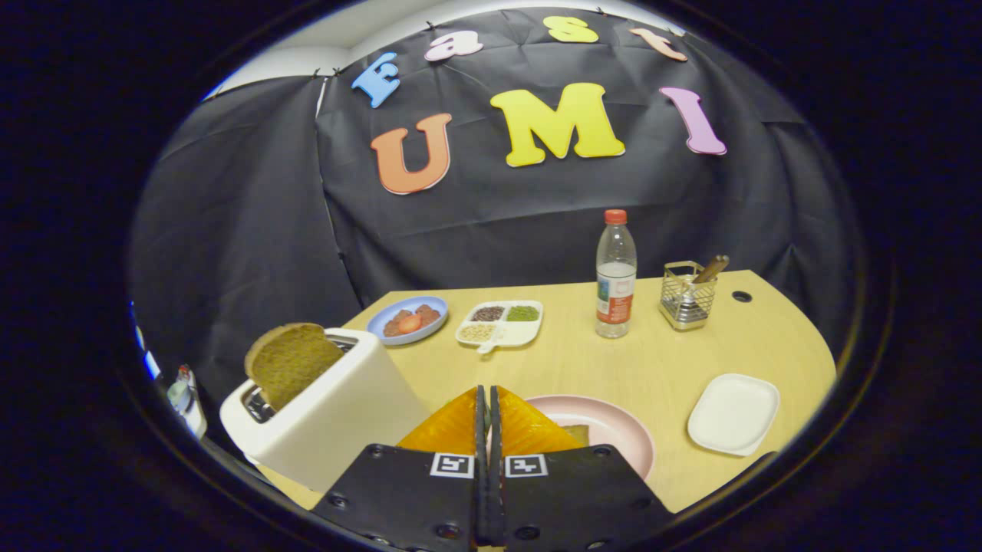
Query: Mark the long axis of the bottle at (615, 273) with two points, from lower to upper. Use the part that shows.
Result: (609, 337) and (614, 209)
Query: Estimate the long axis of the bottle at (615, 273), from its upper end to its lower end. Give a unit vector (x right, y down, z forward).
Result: x=0.10, y=0.96, z=0.25
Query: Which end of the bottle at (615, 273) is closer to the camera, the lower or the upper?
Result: The upper end.
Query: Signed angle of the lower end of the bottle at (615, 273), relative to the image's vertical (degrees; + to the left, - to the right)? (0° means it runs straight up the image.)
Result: 2
